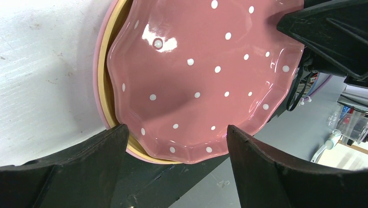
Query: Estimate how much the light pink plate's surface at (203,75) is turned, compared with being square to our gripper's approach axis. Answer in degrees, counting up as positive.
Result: 22
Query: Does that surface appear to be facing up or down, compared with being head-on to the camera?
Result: down
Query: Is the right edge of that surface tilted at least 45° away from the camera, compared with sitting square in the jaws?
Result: nope
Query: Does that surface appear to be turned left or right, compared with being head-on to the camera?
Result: right
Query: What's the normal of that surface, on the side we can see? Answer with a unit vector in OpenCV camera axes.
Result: [0.41, 0.43, -0.80]
